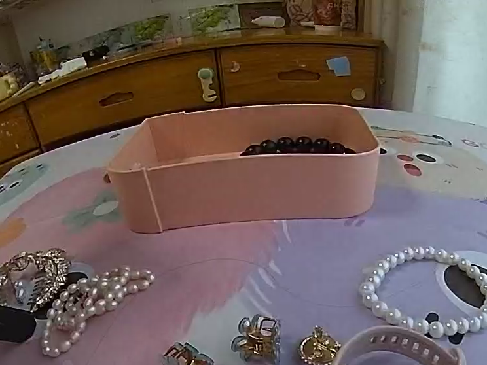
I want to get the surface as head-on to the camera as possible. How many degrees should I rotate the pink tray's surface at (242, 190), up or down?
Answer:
turn it 28 deg up
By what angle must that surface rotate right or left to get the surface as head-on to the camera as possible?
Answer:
turn it 3 deg right
